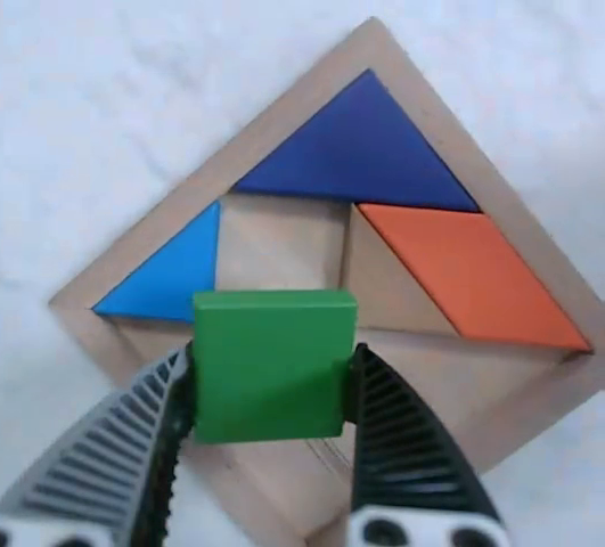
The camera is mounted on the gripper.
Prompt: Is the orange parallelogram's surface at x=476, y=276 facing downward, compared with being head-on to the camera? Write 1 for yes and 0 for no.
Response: 1

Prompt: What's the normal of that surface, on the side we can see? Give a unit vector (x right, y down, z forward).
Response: [0.04, 0.16, -0.99]

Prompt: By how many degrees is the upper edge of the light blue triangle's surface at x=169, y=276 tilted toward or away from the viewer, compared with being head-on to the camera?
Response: 6° toward the viewer.

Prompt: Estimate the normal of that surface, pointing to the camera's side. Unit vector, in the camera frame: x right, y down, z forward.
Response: [0.05, 0.10, -0.99]

